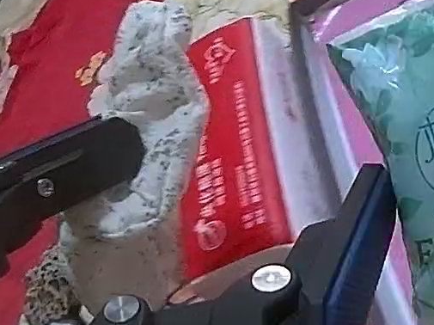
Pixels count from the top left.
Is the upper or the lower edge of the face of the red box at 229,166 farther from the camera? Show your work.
Normal (right, down, forward): (-0.57, -0.46, -0.68)
Result: The upper edge.
